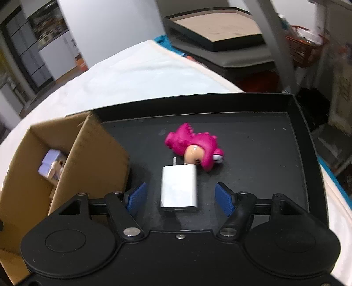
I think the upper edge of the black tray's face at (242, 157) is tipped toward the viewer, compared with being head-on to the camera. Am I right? nope
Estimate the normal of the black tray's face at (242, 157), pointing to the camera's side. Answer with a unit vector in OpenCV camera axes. x=-0.23, y=-0.55, z=-0.80
